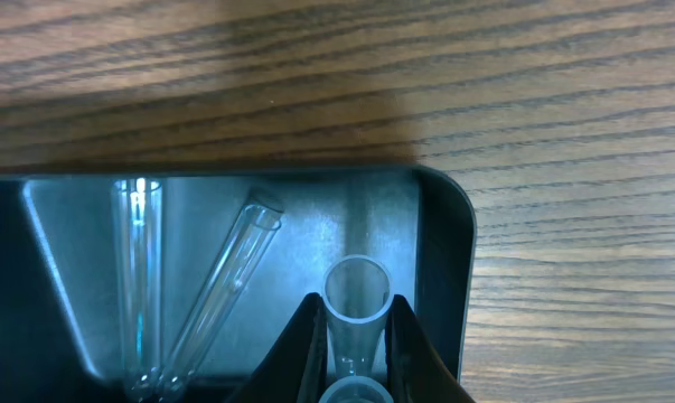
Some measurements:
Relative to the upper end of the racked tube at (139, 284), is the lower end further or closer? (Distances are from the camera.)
Further.
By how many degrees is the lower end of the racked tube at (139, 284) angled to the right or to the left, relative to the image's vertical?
0°.
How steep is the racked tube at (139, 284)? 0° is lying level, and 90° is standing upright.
1°.
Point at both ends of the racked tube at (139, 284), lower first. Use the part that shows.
(139, 400) and (139, 178)
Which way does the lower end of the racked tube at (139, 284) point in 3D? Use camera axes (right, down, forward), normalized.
x=-0.17, y=0.94, z=0.31
